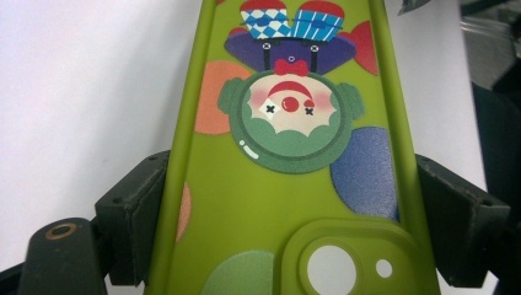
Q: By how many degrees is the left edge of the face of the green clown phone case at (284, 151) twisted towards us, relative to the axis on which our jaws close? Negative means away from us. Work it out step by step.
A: Normal (right, down, forward): [-0.03, -0.39, -0.92]
Line between the fingertips: [1.00, 0.01, 0.00]
Result: -2
